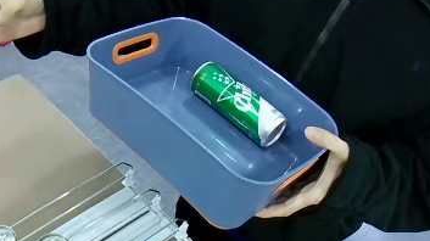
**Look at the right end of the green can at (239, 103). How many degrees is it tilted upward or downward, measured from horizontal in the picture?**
38° downward

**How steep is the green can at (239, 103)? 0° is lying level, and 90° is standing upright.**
3°

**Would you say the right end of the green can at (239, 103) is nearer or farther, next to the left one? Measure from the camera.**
nearer

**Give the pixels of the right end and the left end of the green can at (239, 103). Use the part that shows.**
(280, 136) and (196, 71)

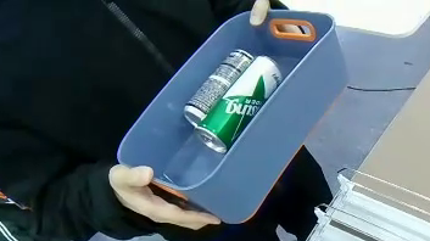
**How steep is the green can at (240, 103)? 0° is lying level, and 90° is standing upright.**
0°

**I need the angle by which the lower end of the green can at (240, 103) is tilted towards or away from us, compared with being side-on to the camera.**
23° towards us

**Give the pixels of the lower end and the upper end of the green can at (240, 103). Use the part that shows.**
(208, 146) and (274, 62)

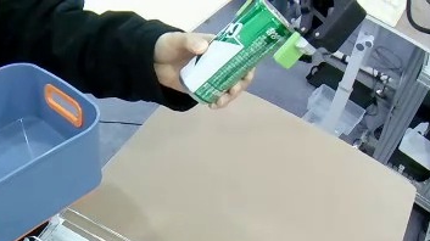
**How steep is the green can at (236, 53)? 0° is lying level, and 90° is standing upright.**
50°

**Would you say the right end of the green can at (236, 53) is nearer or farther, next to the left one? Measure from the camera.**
nearer

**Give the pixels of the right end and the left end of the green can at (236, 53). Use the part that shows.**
(281, 15) and (190, 92)

